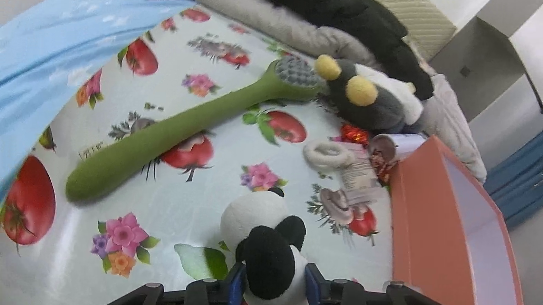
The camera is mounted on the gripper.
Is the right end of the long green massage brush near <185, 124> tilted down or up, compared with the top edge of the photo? up
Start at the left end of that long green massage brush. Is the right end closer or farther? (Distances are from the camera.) farther
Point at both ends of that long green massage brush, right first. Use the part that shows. <315, 70> and <68, 199>
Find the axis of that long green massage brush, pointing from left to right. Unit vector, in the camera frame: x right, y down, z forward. x=0.53, y=-0.41, z=0.74
